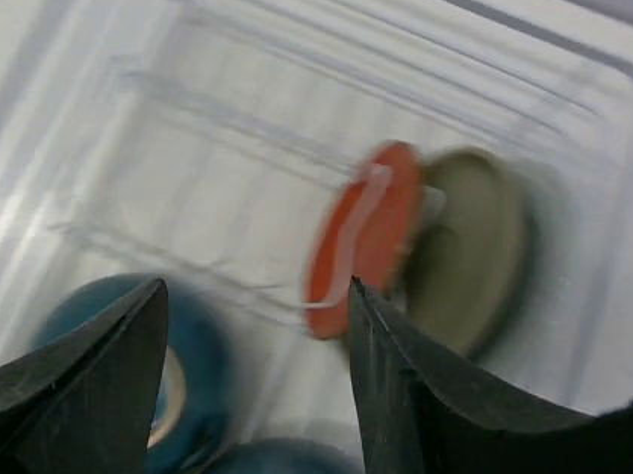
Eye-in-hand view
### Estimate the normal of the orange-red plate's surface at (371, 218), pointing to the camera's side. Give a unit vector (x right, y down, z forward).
[-0.82, -0.33, -0.48]

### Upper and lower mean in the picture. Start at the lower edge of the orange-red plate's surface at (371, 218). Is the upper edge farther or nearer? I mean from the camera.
Farther

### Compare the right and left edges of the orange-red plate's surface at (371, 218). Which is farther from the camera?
Left

